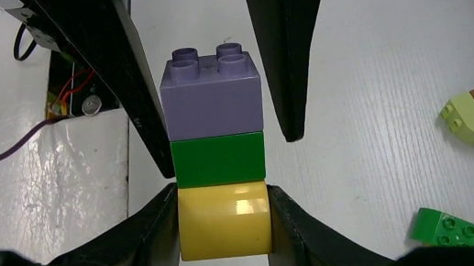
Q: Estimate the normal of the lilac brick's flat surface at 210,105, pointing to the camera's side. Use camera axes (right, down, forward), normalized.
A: [0.10, 0.45, -0.89]
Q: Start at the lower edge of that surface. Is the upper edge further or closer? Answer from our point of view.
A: closer
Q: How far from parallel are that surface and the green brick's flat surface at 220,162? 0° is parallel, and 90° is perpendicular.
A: 3°
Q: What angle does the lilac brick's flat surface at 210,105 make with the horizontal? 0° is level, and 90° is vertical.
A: 50°
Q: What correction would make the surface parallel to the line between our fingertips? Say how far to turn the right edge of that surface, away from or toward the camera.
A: turn it toward the camera by 5°
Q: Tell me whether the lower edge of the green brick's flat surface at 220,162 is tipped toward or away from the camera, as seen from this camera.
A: away
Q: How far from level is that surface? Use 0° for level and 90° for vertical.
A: 47°
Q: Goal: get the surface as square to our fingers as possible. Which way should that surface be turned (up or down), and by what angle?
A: turn it down by 24°
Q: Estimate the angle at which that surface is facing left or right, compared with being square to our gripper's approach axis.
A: right by 5°
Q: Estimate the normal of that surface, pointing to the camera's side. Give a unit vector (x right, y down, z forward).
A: [0.10, 0.39, -0.91]
